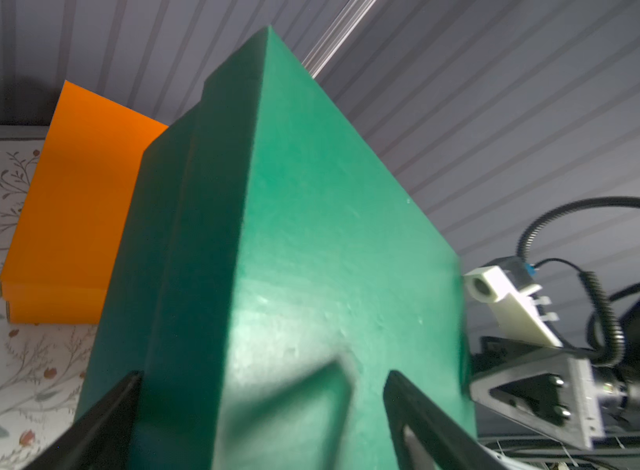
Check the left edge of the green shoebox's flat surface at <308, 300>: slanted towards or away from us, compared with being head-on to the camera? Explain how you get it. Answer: Normal (right, down, forward): x=0.83, y=-0.12, z=-0.54
Result: towards
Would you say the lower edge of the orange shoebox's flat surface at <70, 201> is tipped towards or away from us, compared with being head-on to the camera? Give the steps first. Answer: Normal (right, down, forward): x=0.72, y=-0.47, z=-0.51
Result: towards
